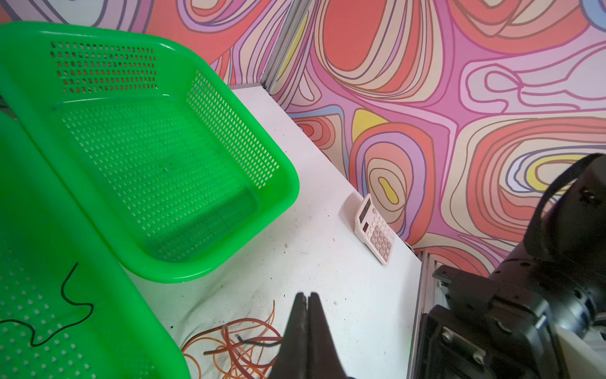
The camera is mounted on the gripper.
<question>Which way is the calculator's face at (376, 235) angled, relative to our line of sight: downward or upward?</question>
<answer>Up.</answer>
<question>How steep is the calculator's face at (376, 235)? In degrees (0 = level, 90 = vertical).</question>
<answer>8°.</answer>
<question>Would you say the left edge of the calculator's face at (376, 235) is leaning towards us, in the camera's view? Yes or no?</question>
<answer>Yes.</answer>
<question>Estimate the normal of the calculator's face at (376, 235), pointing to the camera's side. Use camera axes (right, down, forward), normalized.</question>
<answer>x=0.60, y=-0.43, z=-0.67</answer>
